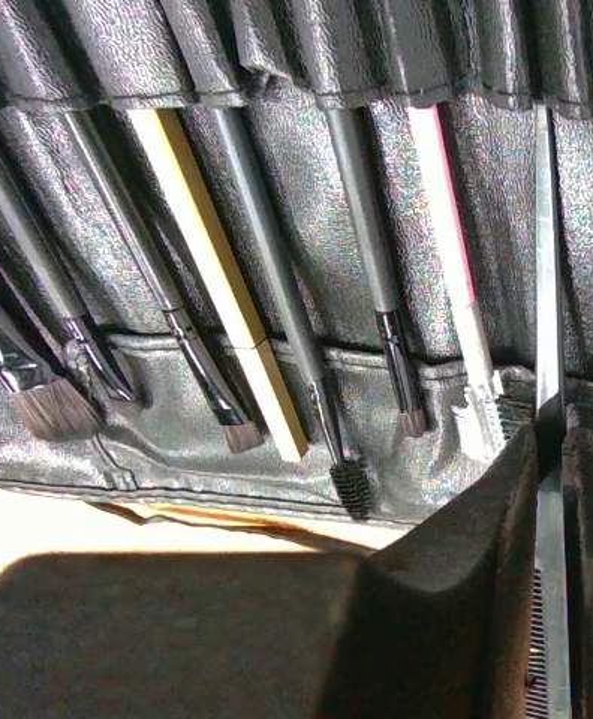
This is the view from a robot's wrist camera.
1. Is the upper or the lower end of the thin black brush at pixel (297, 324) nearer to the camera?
the upper end
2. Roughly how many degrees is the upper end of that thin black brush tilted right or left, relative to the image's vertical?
19° left
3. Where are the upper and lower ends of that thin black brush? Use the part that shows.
(224, 108) and (363, 520)
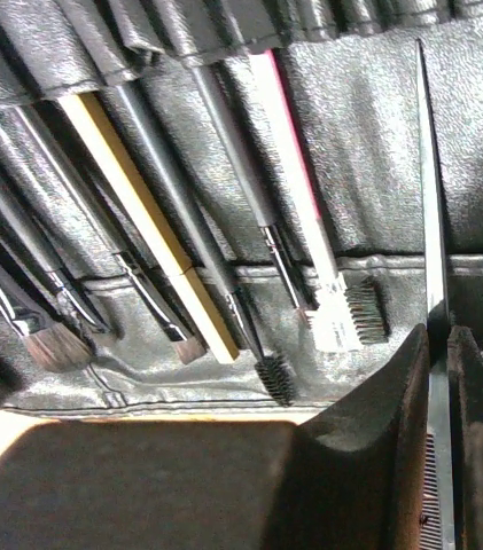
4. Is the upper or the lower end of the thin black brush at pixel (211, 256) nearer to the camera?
the upper end
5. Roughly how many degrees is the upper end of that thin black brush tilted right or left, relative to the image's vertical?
27° left
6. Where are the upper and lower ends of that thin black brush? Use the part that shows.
(123, 84) and (288, 405)
